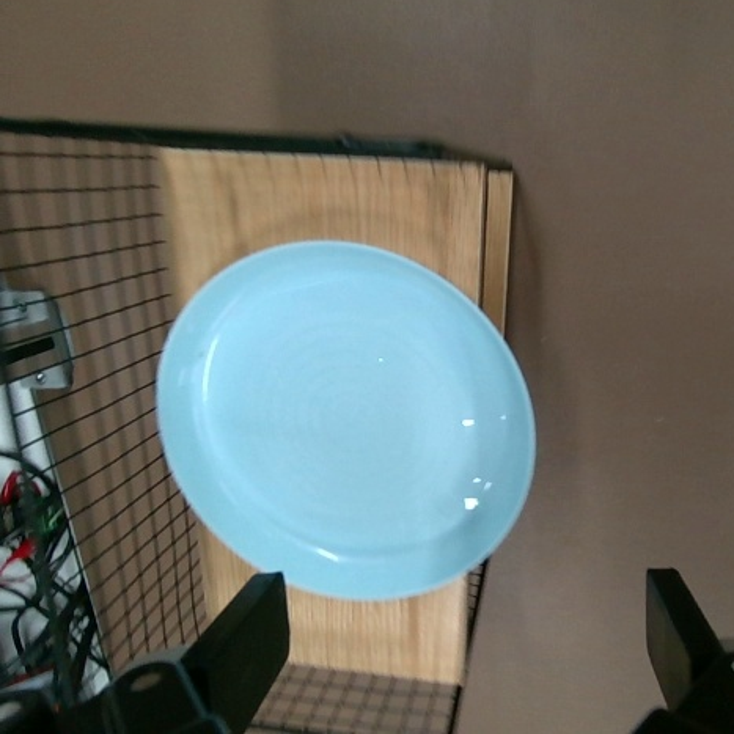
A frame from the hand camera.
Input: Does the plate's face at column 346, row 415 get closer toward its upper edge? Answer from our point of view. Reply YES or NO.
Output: YES
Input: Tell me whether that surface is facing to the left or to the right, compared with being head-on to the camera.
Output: Left.
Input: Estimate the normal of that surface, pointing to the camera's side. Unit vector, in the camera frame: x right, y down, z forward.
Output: x=-0.28, y=0.31, z=-0.91
